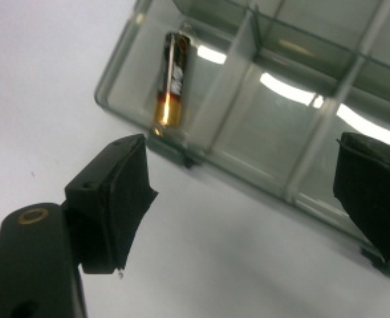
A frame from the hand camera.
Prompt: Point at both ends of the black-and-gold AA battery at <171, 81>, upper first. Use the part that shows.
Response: <178, 34> and <165, 126>

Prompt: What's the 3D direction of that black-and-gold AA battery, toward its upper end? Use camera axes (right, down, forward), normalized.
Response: [0.15, -0.98, -0.11]

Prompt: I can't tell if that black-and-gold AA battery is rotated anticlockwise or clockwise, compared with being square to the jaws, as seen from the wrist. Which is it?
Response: Clockwise.

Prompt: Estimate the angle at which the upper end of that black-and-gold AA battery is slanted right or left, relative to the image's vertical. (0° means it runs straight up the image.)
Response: 8 degrees right.

